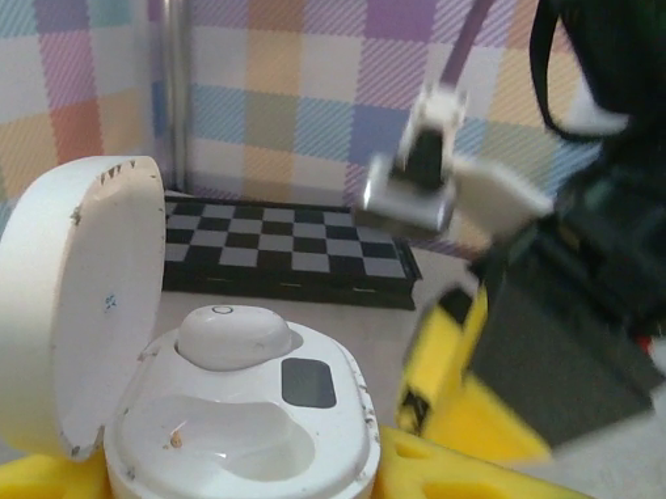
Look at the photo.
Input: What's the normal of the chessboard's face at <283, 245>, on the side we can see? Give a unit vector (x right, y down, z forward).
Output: x=0.11, y=-0.88, z=-0.46
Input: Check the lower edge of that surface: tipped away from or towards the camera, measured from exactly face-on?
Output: Towards
